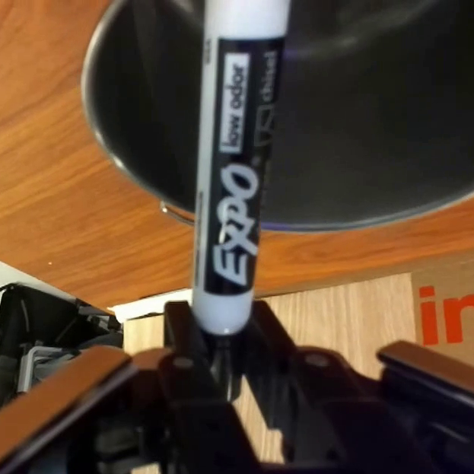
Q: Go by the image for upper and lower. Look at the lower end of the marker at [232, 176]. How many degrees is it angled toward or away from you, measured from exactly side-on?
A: 25° away
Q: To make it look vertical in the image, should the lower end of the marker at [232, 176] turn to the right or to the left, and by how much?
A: Turn it 5° right
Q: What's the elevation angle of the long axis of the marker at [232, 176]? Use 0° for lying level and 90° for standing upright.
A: 30°
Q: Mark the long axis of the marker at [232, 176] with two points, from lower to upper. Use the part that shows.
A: [219, 334] and [246, 0]
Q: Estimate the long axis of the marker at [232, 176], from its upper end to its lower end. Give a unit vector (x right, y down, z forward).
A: x=-0.07, y=0.87, z=0.49
